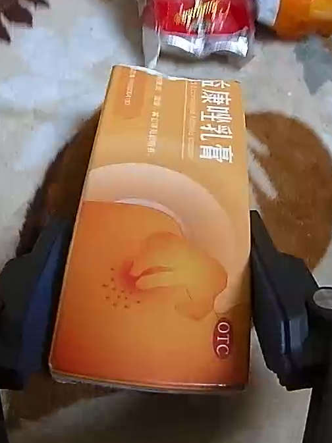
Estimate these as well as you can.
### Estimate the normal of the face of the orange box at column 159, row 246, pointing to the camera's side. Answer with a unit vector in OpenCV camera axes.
[0.11, -0.44, -0.89]

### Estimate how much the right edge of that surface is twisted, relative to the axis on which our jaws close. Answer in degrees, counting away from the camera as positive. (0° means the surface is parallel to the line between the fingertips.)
4

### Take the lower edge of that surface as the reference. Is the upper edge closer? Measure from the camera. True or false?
False

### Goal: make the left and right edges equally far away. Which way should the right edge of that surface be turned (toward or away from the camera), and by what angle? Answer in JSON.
{"turn": "toward", "degrees": 6}

